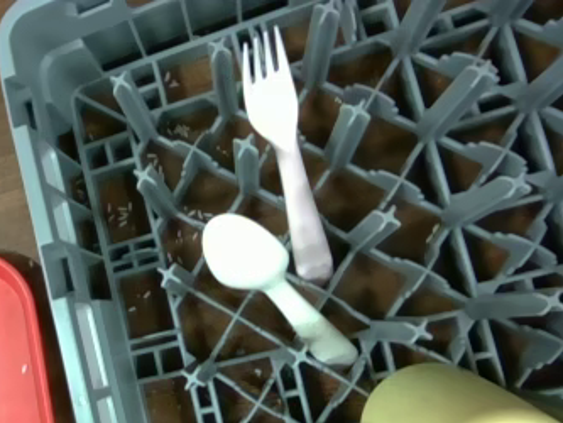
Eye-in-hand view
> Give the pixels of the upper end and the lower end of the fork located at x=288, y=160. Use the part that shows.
x=254, y=33 and x=319, y=280
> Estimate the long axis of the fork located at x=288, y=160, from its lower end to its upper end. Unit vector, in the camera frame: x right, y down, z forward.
[-0.25, -0.86, -0.44]
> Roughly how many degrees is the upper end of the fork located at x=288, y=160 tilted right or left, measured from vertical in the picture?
Left by 15 deg.
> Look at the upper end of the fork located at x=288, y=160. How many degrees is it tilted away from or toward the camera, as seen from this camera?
Toward the camera by 23 deg.
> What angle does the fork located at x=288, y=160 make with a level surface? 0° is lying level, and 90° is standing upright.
37 deg.
